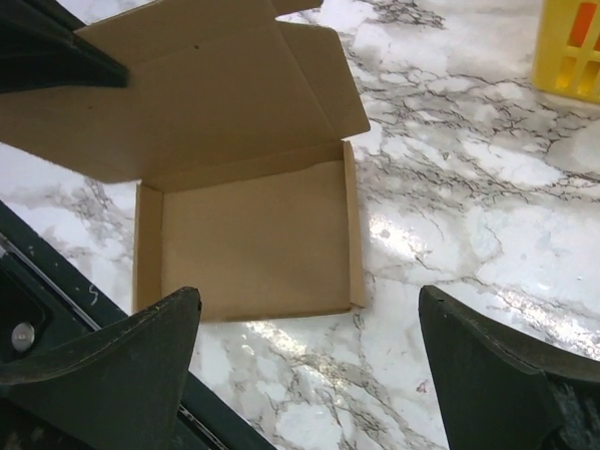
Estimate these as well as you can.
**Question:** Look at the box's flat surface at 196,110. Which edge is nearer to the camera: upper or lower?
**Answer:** The upper edge.

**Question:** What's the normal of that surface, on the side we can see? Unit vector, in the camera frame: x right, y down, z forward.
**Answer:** x=0.08, y=0.96, z=-0.28

